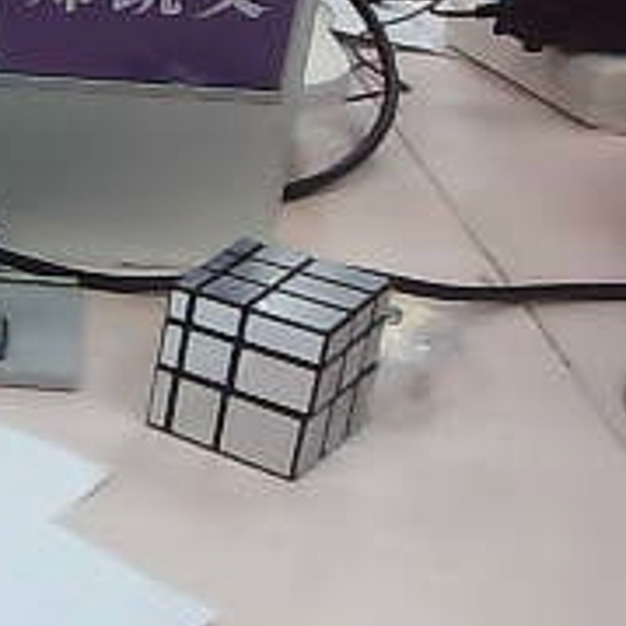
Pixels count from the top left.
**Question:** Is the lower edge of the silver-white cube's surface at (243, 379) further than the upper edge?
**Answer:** Yes

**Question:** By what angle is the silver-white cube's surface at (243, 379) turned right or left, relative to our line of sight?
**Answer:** Left by 27 deg

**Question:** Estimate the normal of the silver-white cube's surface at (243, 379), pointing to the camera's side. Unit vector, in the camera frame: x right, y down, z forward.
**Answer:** (-0.40, 0.28, -0.87)

